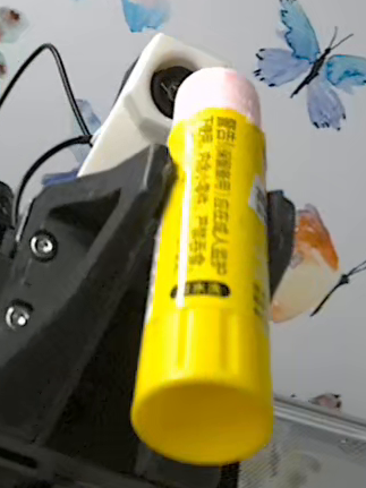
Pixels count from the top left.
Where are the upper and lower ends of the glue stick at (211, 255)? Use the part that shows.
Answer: (215, 67) and (206, 465)
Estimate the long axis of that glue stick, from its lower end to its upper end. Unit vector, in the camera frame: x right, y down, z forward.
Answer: [0.05, -0.75, 0.66]
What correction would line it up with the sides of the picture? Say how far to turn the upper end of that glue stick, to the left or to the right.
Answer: turn it to the left by 1 deg
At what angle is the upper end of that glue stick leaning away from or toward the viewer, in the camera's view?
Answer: away from the viewer by 43 deg
